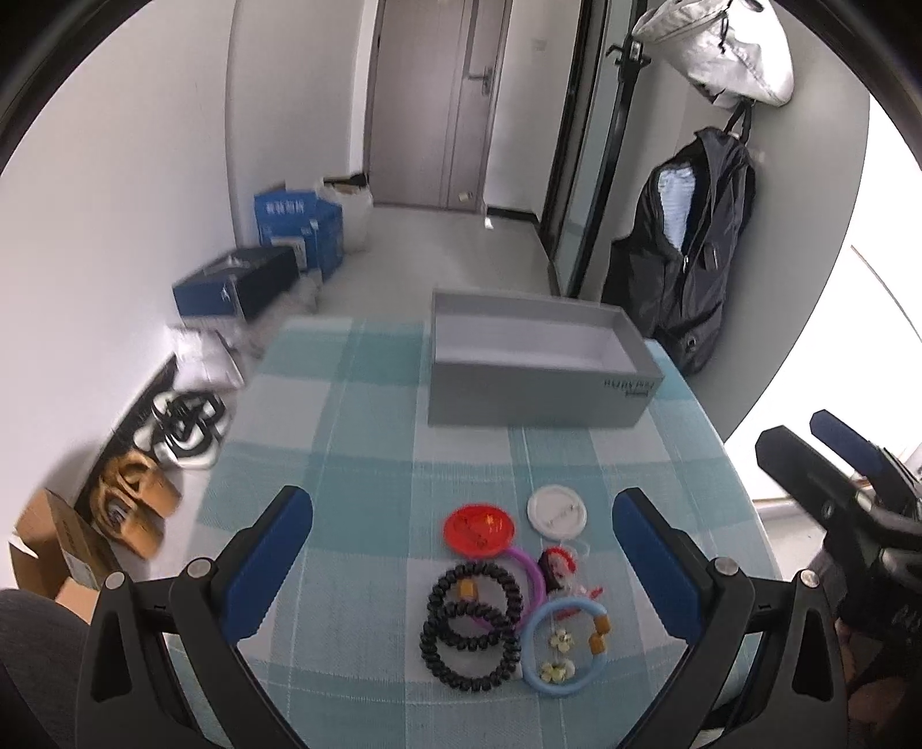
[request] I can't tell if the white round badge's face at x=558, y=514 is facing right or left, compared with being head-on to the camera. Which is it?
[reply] right
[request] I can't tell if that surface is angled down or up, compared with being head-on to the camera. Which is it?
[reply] up
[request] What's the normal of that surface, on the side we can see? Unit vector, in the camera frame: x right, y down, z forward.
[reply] x=0.11, y=-0.75, z=-0.65
